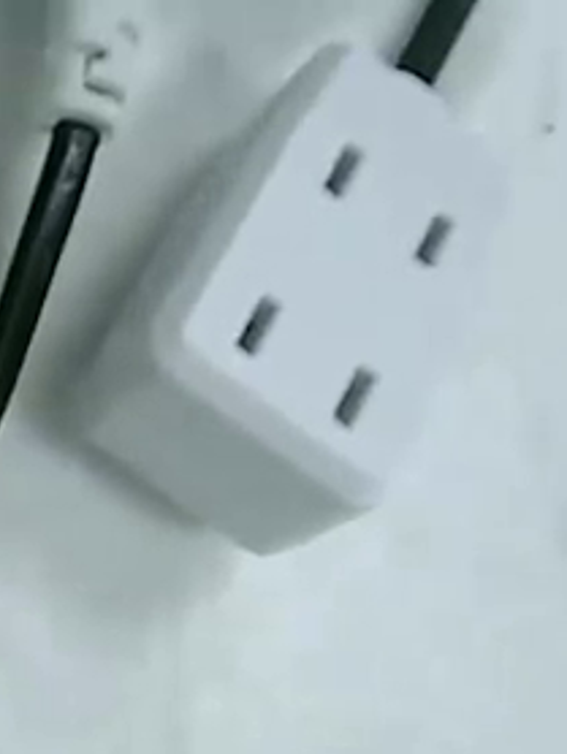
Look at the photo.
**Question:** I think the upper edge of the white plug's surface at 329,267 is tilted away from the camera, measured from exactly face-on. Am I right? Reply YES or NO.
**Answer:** YES

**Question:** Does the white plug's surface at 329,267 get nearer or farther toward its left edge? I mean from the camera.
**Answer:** Nearer

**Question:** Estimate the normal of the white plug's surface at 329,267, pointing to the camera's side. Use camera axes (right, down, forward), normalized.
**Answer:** [0.55, -0.37, -0.75]

